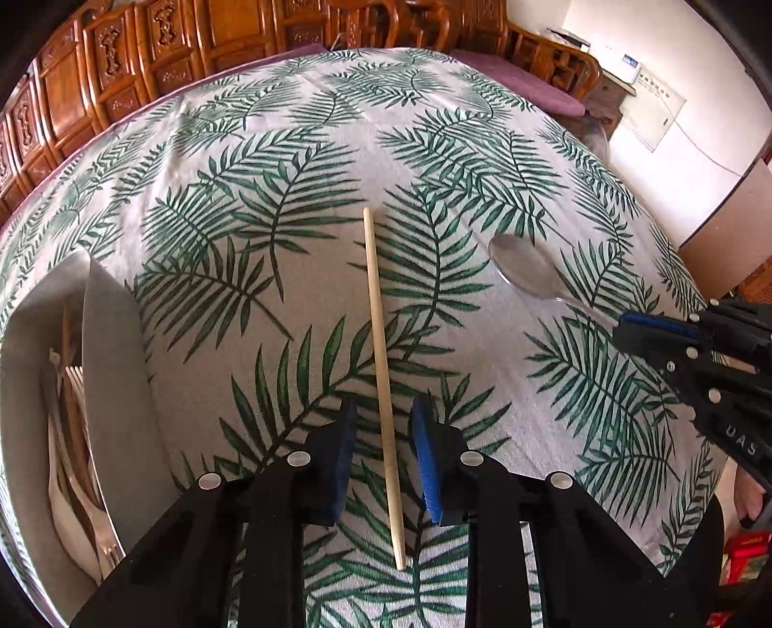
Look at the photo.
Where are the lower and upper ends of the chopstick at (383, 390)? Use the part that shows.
(401, 570) and (367, 207)
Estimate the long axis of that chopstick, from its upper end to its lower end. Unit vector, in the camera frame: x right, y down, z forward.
[0.09, 0.90, -0.43]
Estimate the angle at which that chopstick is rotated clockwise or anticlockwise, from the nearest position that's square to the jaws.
Anticlockwise by 7°
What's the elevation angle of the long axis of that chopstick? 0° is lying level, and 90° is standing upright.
0°
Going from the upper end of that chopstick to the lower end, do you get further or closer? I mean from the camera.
Closer
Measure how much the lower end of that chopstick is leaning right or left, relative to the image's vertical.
Right by 5°
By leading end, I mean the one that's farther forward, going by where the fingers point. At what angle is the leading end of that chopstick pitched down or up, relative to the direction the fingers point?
Up by 52°
